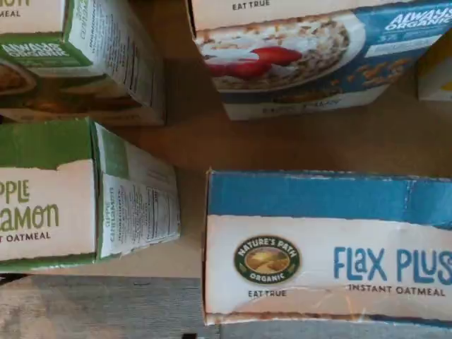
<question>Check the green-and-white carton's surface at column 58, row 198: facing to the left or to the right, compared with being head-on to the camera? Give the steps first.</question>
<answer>Normal (right, down, forward): (-0.09, -0.13, -0.99)
Result: left</answer>
